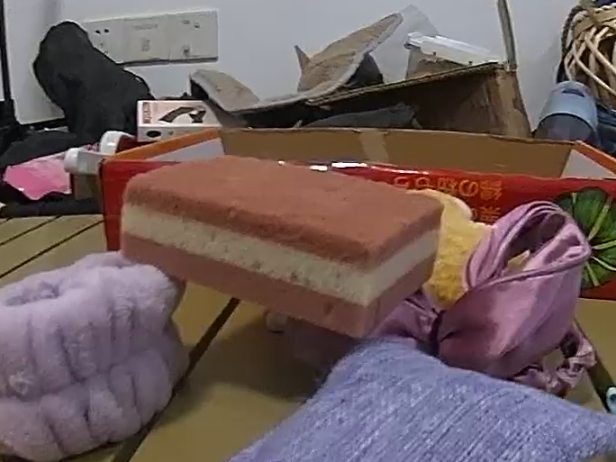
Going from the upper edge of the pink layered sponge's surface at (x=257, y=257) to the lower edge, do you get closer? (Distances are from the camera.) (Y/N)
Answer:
N
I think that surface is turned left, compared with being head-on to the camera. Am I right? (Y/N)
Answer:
Y
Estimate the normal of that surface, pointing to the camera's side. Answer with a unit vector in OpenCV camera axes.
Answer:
(-0.46, 0.09, -0.88)
